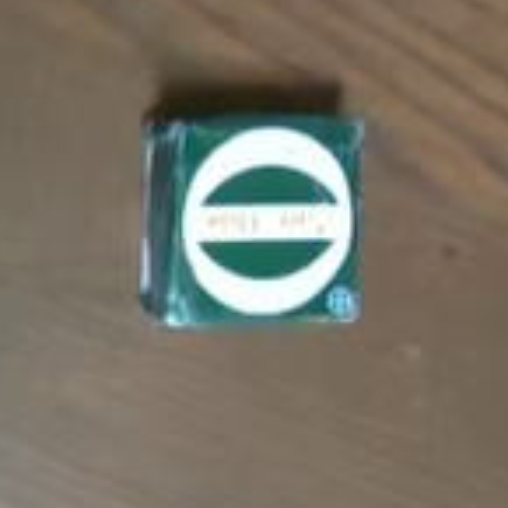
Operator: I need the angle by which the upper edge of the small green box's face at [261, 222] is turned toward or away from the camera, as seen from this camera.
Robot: Toward by 7 degrees.
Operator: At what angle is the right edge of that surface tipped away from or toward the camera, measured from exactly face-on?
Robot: Away by 27 degrees.
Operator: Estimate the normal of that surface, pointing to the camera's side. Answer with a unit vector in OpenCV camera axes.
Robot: [0.44, 0.13, -0.89]
